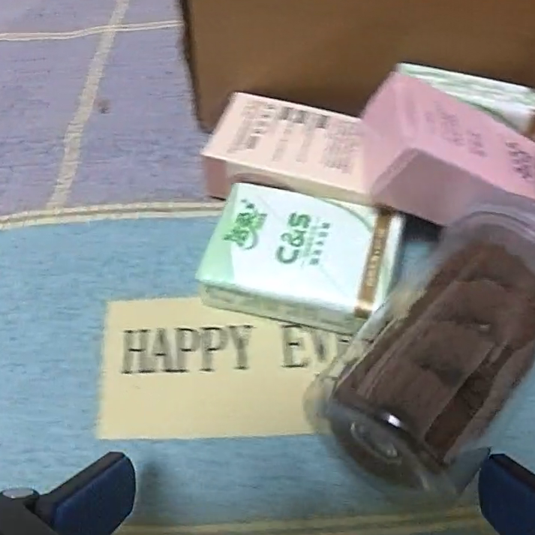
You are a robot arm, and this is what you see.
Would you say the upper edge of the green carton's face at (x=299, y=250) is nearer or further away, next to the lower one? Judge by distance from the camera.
further away
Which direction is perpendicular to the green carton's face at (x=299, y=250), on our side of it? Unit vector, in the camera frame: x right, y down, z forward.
(-0.04, -0.52, -0.85)
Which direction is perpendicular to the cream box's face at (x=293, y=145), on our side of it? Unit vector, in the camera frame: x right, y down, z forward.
(0.01, -0.54, -0.84)
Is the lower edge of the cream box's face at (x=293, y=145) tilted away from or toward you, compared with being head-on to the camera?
toward me
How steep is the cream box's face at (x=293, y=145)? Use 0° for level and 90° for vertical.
2 deg
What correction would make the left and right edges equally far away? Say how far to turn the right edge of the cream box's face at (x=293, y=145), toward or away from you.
turn it 4 deg toward me
